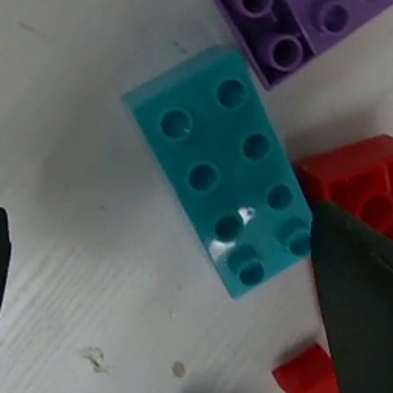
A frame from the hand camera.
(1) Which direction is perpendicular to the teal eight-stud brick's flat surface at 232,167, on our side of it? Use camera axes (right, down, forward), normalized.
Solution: [0.30, 0.31, -0.90]
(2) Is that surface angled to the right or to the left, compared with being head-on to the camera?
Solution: to the right
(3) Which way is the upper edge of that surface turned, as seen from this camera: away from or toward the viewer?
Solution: toward the viewer
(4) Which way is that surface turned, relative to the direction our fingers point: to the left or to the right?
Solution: to the right
